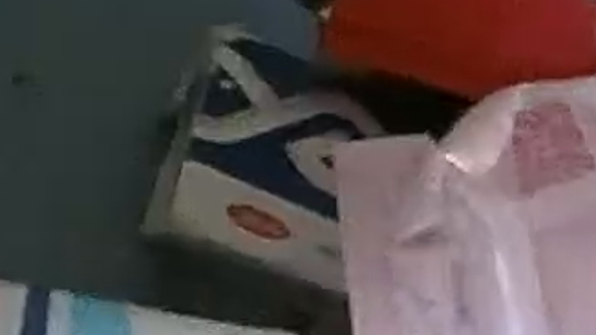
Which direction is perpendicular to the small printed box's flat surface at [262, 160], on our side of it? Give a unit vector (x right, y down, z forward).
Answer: x=0.42, y=-0.55, z=-0.73
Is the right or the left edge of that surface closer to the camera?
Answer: The left edge
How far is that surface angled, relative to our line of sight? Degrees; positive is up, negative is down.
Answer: 37
